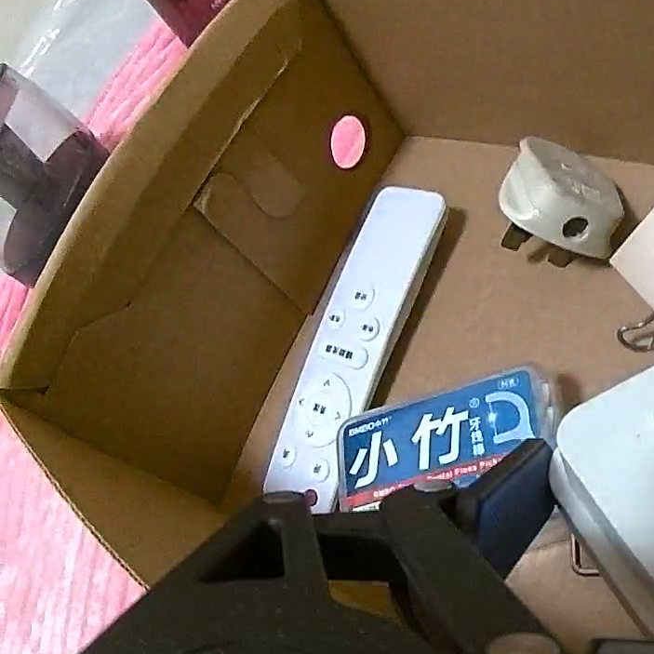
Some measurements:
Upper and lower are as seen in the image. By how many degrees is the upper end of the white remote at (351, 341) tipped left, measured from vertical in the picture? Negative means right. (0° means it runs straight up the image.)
-24
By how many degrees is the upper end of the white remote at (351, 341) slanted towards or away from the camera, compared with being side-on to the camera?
7° away from the camera
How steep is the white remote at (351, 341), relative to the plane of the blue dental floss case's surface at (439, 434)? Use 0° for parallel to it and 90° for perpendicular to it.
9°
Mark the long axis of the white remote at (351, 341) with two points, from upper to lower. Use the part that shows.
(426, 186) and (288, 501)
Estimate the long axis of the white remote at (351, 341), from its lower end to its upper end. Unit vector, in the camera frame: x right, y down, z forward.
x=0.44, y=-0.89, z=0.11
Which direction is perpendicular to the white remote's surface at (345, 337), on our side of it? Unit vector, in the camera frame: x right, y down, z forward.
x=-0.58, y=-0.37, z=-0.73
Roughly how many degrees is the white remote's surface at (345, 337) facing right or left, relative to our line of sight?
37° left
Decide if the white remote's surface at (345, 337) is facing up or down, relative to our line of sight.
up
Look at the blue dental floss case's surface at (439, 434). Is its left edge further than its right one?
yes
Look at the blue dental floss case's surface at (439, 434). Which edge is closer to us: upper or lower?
the lower edge
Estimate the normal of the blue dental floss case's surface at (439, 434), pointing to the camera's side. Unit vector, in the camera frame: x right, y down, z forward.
x=-0.55, y=-0.53, z=-0.64
